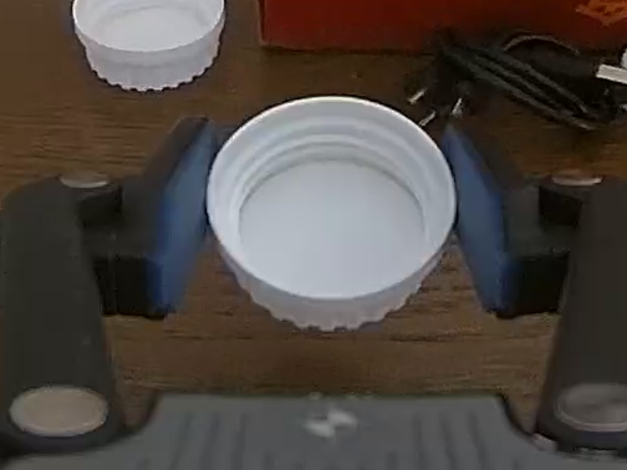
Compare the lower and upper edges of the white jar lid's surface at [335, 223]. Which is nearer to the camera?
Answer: The lower edge
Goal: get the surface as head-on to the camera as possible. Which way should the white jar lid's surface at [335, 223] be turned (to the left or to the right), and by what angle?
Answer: 0°
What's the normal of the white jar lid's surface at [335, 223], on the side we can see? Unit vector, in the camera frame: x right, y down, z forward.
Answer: x=-0.01, y=-0.49, z=-0.87
